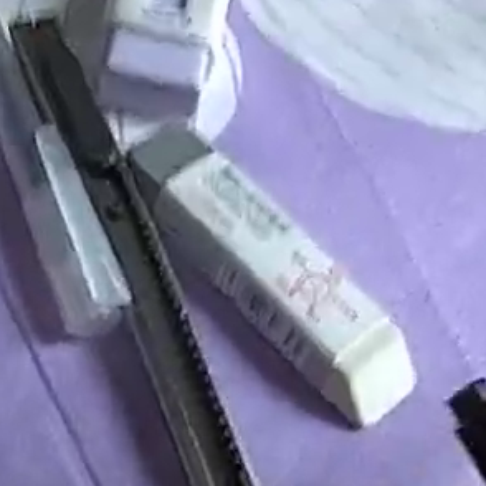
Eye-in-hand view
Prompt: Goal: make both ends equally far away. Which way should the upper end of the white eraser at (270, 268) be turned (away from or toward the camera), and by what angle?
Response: Turn it toward the camera by 14°

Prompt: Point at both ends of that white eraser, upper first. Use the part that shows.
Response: (140, 133) and (396, 407)

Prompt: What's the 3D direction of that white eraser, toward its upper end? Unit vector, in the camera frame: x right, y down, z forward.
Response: (-0.66, -0.70, 0.27)

